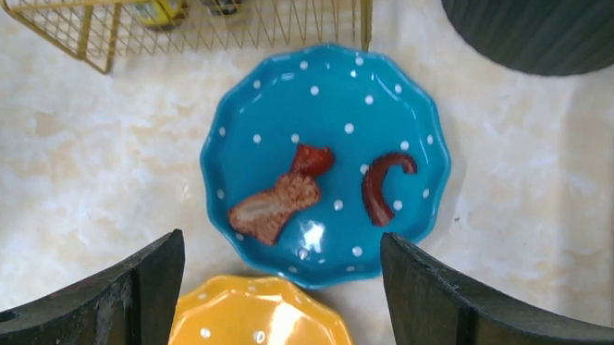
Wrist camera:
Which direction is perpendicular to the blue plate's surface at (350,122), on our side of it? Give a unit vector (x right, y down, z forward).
[-0.15, -0.19, -0.97]

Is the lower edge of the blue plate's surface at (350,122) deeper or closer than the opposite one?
Closer.

